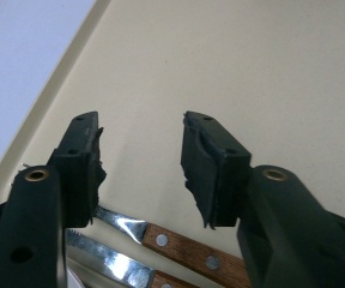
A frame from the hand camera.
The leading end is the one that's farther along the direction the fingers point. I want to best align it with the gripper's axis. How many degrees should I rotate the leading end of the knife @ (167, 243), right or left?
Turn it 53 degrees right

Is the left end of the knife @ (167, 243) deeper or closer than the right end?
Deeper

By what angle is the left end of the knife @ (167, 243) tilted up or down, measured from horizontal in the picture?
24 degrees up

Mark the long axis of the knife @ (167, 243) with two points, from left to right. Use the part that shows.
(95, 211) and (251, 280)

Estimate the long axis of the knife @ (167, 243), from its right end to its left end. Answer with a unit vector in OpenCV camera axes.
x=-0.89, y=-0.18, z=0.42

